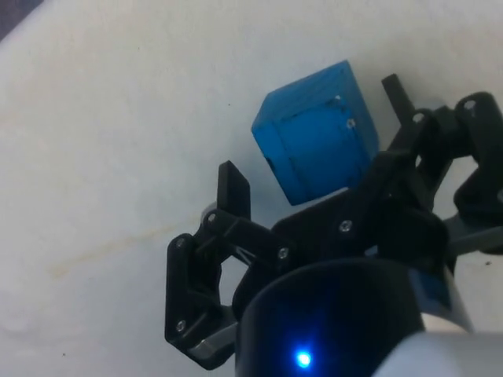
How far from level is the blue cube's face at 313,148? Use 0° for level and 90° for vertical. 3°
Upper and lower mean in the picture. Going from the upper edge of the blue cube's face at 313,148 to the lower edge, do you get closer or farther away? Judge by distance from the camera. farther away
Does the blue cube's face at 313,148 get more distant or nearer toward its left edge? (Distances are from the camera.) more distant
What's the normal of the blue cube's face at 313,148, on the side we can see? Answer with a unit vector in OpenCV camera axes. [-0.26, 0.53, -0.81]
